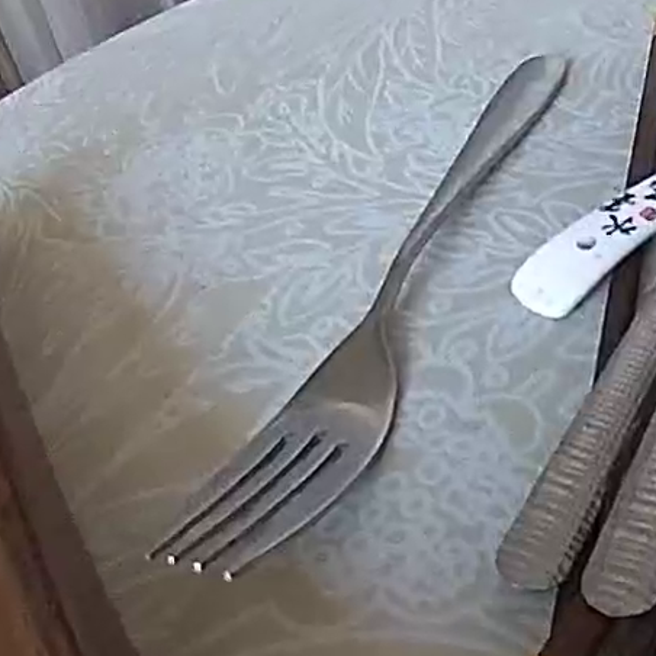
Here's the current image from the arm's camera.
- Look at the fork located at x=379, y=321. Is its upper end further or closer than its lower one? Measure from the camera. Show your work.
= Ends: upper x=556, y=52; lower x=226, y=605
Axis, lower to upper (right, down, forward): [0.43, -0.70, 0.58]
Result: Further.
